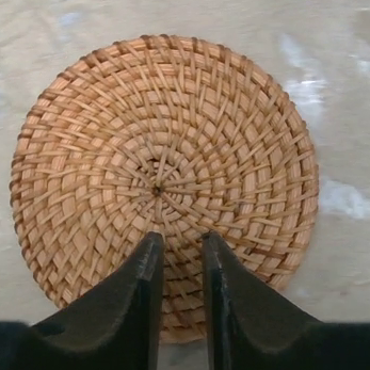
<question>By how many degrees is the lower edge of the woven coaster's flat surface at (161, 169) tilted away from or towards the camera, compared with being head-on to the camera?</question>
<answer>8 degrees towards</answer>
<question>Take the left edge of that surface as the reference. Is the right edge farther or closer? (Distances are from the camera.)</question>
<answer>Closer</answer>
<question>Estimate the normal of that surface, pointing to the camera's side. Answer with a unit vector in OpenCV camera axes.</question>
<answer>(-0.09, -0.10, -0.99)</answer>
